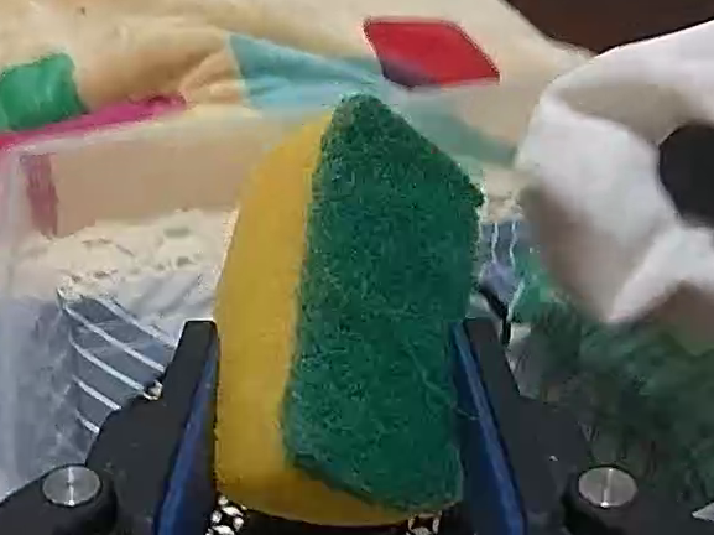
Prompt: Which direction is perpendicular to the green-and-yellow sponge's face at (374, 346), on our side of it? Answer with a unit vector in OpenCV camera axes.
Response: [0.54, -0.31, -0.78]

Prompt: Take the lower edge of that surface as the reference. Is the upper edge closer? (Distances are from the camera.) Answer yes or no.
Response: no

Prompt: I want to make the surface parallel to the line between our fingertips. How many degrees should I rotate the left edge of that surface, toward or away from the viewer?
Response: turn it away from the viewer by 31 deg

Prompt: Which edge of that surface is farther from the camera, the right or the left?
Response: right

